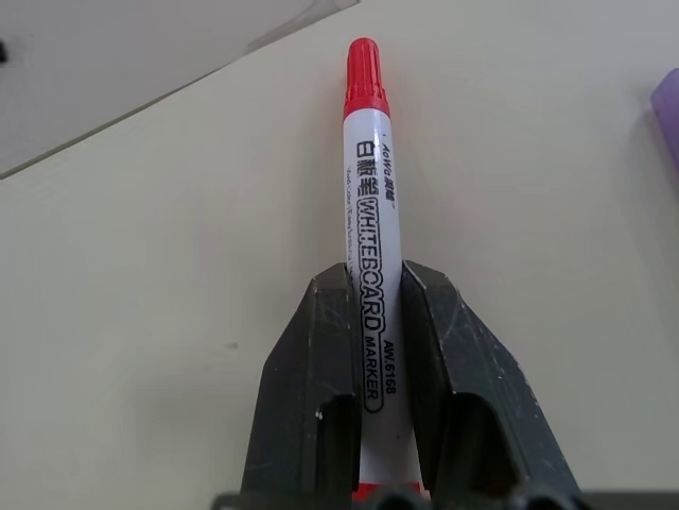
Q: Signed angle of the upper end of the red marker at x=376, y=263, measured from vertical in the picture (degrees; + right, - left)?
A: -4
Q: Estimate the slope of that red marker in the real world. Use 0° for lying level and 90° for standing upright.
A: 0 degrees
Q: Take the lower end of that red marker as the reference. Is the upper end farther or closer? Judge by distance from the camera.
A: farther
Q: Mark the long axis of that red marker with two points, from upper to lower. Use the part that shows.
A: x=360, y=38 and x=391, y=493
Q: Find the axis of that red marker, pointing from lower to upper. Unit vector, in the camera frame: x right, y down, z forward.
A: [-0.02, -0.89, 0.45]
